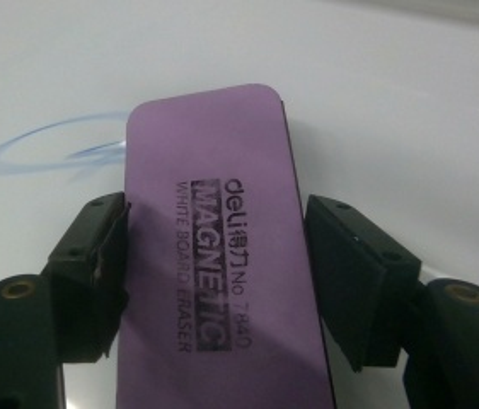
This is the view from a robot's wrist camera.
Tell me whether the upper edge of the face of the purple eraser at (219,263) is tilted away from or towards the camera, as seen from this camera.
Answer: Away from the camera
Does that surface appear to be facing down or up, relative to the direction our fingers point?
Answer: Up
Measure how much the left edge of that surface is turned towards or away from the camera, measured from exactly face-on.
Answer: 5 degrees away from the camera
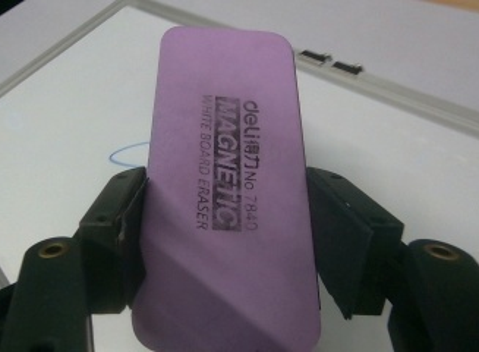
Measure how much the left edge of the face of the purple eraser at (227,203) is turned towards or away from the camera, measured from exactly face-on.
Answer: 6 degrees towards the camera
